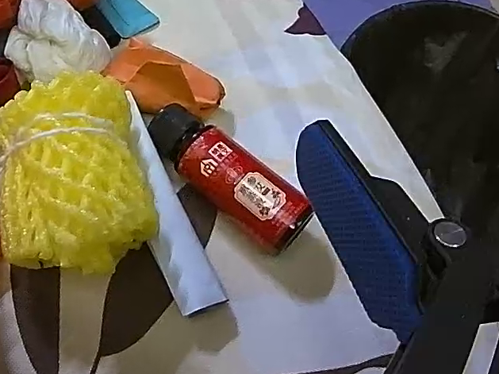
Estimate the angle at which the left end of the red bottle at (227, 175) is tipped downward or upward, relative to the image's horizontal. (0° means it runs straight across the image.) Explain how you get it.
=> Ends: left (154, 117); right (301, 231)
Result: 38 deg up.
